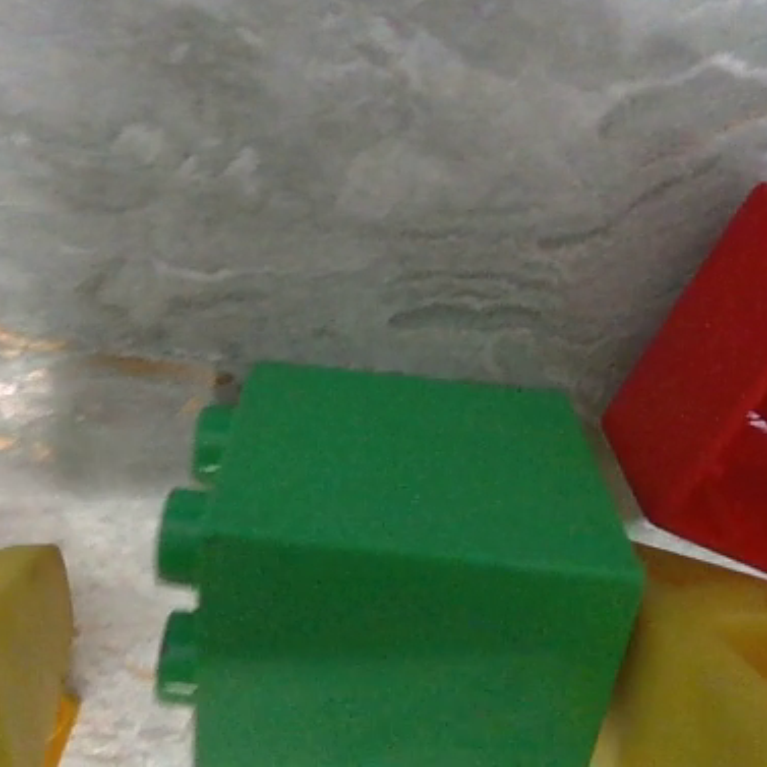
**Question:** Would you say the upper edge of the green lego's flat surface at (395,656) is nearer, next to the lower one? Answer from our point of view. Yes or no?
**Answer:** Yes.

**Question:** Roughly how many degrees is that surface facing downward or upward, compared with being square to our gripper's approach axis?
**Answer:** 5° up.

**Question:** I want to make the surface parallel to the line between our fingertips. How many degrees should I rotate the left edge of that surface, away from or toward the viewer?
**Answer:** Turn it 4° toward the viewer.

